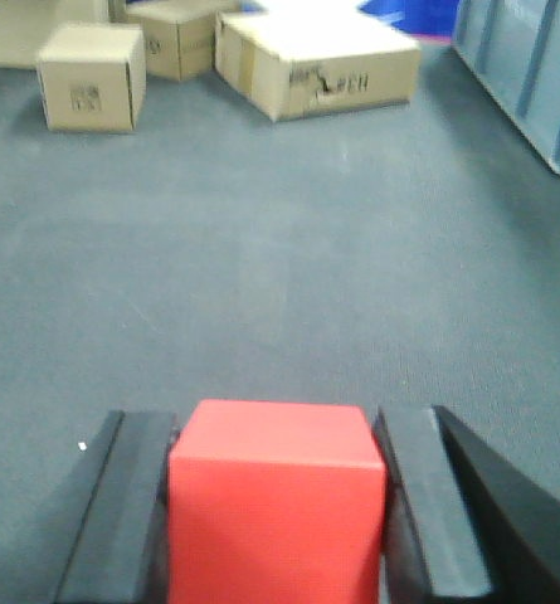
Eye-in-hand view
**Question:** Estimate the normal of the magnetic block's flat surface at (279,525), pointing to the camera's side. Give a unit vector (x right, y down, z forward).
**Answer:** [0.00, 0.18, -0.98]

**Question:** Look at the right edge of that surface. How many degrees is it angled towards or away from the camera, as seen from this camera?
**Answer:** 0 degrees

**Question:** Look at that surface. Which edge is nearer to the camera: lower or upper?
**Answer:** upper

